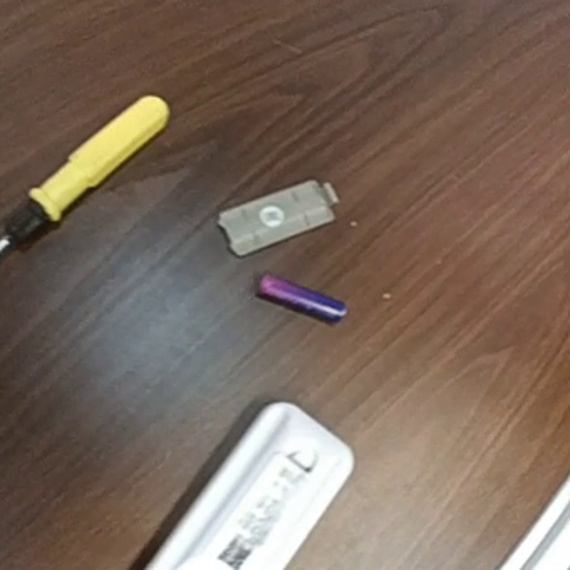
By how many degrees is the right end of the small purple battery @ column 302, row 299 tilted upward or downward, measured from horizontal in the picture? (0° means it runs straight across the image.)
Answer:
down by 21°
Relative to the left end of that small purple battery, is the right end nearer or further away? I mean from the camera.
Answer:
further away
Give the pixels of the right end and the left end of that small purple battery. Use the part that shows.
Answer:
column 344, row 316 and column 259, row 283
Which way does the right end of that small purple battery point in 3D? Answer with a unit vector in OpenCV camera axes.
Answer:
x=0.92, y=0.36, z=0.14
